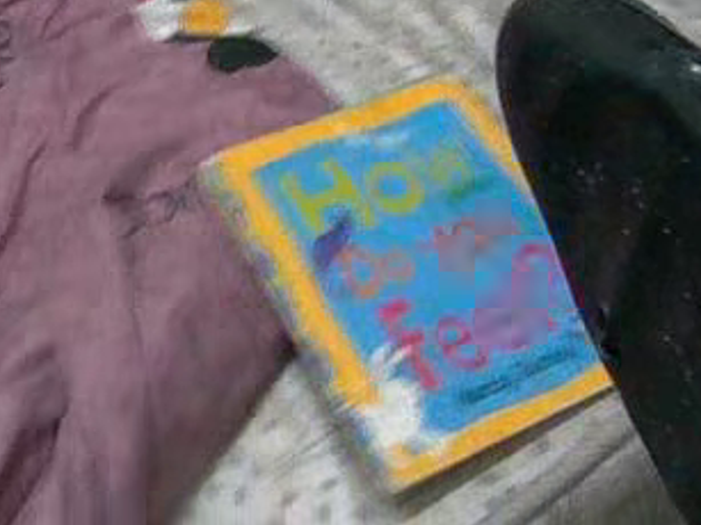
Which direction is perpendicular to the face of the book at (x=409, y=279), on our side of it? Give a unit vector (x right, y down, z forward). x=0.13, y=-0.53, z=-0.84
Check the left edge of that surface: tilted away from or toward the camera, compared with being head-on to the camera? Toward.
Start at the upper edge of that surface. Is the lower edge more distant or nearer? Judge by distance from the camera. Nearer.
